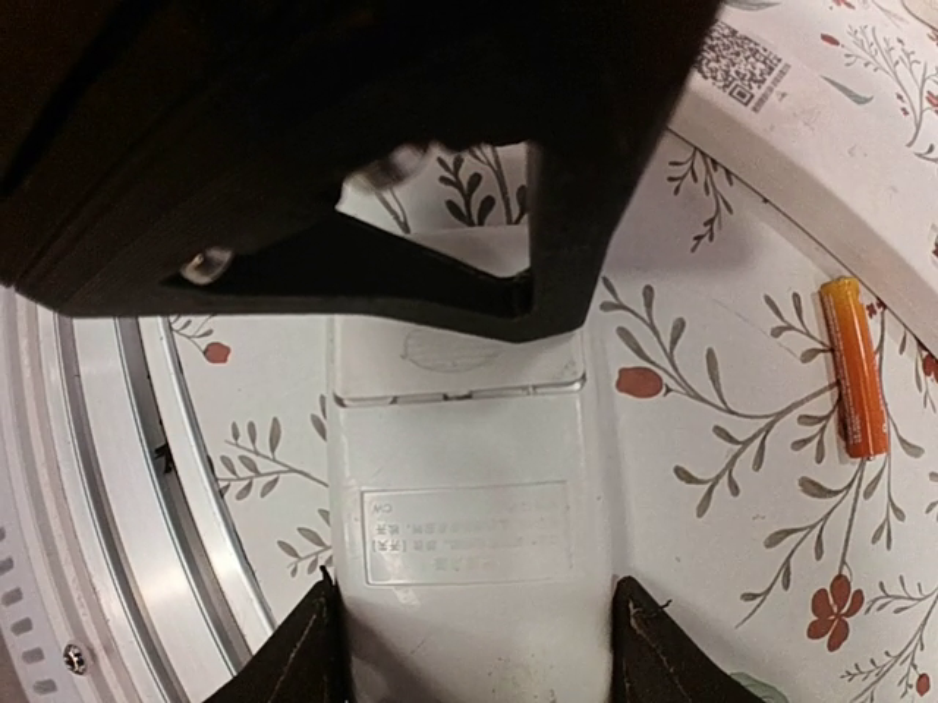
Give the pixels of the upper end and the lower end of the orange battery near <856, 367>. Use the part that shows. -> <837, 279> and <869, 456>
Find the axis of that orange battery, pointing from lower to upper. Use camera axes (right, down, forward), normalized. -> [-0.08, -0.97, 0.22]
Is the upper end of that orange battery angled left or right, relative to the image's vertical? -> left
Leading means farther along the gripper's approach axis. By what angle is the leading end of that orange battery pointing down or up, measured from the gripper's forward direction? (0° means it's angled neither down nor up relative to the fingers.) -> 52 degrees up
